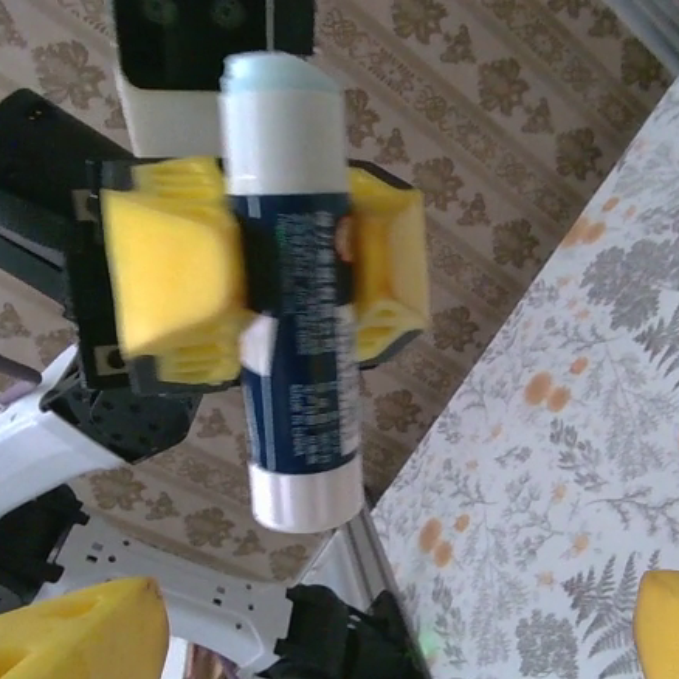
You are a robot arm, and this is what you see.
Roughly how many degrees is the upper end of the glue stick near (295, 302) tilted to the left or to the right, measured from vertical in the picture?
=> to the left by 2 deg
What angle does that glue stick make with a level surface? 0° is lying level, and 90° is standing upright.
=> 33 deg
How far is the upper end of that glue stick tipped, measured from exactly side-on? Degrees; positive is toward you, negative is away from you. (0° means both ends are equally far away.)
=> 7
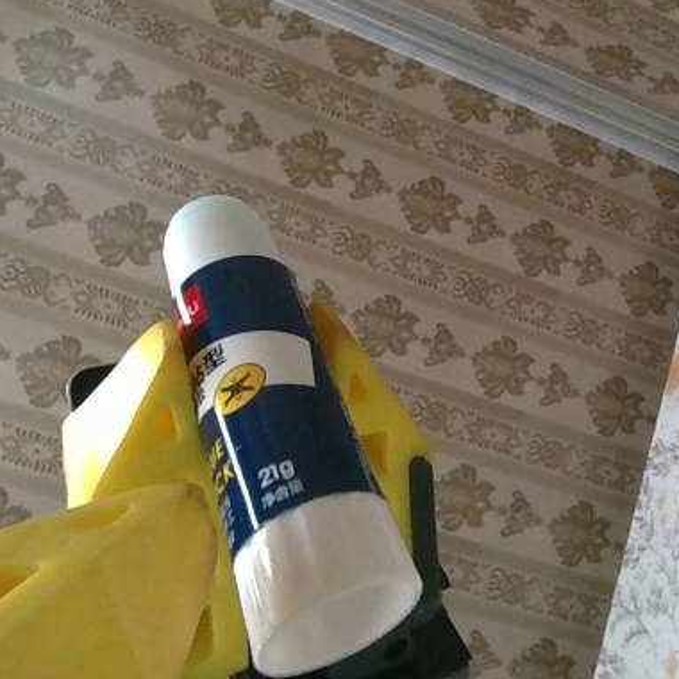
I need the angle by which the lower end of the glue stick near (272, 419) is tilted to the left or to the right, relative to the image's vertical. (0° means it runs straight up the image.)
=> to the right by 17 deg
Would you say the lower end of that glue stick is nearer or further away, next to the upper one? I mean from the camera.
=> nearer
